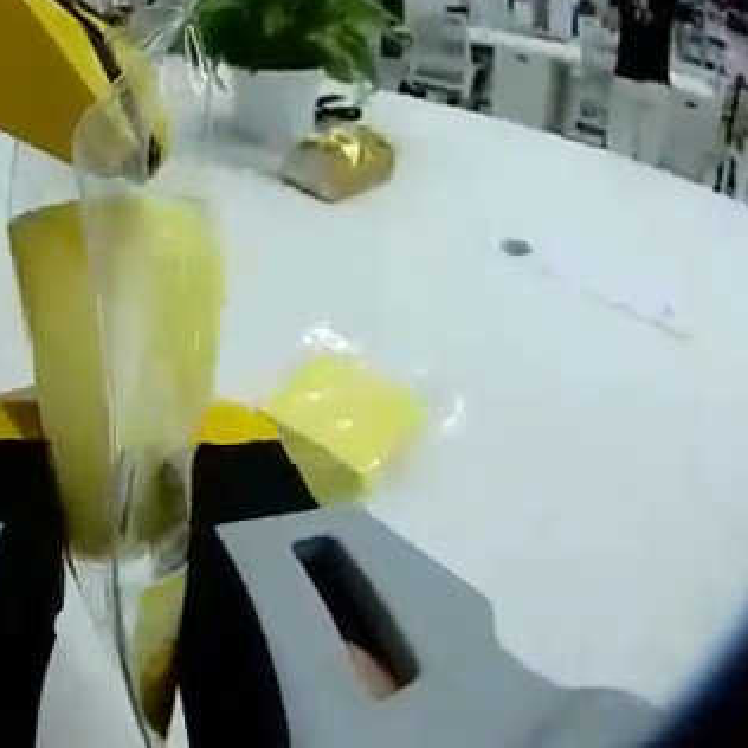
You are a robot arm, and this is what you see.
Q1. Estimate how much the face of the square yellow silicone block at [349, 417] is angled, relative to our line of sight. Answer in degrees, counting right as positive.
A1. 14

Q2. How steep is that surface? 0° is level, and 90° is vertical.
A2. 0°

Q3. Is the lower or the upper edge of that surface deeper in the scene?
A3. the upper edge

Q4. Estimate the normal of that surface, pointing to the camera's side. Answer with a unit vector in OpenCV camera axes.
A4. x=0.19, y=-0.73, z=-0.66

